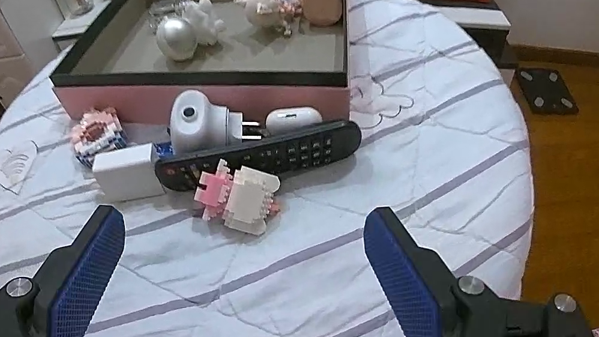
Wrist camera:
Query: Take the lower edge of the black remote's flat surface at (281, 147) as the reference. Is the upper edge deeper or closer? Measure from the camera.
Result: closer
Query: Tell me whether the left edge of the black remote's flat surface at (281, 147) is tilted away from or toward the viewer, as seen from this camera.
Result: toward the viewer
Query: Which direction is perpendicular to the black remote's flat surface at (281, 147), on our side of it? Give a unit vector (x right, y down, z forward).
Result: (0.22, 0.79, -0.57)
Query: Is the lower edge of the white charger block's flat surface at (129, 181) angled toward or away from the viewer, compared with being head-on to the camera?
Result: away from the viewer
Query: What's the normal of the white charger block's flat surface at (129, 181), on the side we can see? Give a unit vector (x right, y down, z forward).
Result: (0.22, 0.62, -0.76)
